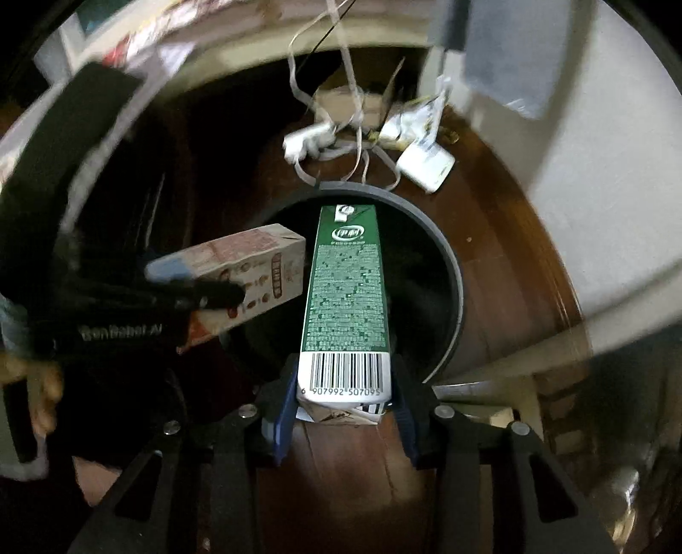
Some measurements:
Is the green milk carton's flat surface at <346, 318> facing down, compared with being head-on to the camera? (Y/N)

N

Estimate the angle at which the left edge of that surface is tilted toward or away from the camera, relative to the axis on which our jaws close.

Away by 2°

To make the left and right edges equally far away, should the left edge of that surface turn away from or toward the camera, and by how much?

Turn it toward the camera by 1°

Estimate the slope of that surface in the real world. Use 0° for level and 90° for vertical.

18°

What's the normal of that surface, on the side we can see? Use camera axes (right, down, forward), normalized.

[-0.04, -0.66, -0.75]

